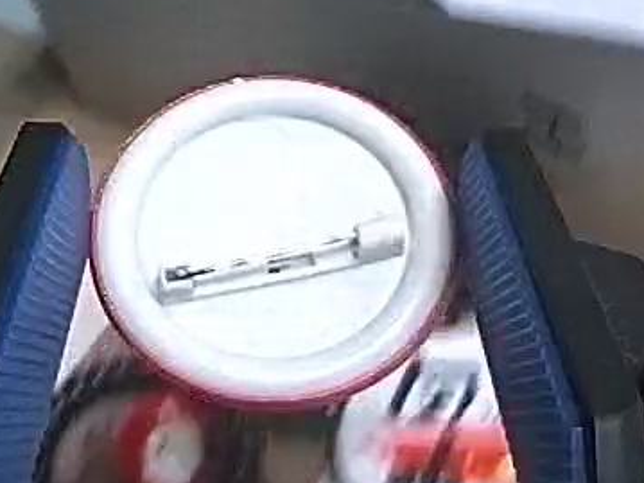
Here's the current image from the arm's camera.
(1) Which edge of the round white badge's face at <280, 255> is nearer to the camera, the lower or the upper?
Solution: lower
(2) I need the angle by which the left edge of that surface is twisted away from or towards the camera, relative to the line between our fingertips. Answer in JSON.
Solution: {"direction": "away", "degrees": 1}
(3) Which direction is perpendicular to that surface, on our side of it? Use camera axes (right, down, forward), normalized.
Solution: x=0.02, y=-0.40, z=-0.92
